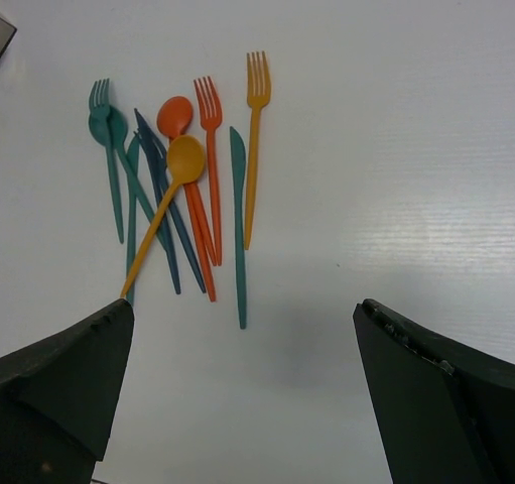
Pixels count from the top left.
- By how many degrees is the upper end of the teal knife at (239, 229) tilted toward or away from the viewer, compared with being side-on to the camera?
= Away by 6°
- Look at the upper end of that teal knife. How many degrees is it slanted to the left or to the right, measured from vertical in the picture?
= Left by 1°
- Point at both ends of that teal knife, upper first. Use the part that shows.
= (237, 127) and (241, 329)
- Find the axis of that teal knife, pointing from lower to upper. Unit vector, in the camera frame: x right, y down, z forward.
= x=-0.03, y=-1.00, z=0.07
